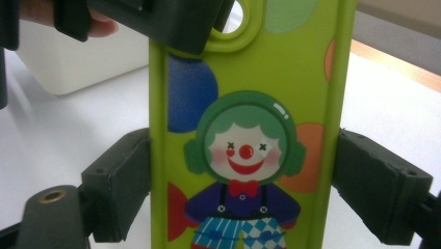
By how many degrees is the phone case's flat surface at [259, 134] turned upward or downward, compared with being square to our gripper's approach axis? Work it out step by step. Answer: Normal (right, down, forward): (-0.02, 0.08, -1.00)
Fingers: (-0.01, -0.31, 0.95)
Result: Up by 14 degrees.
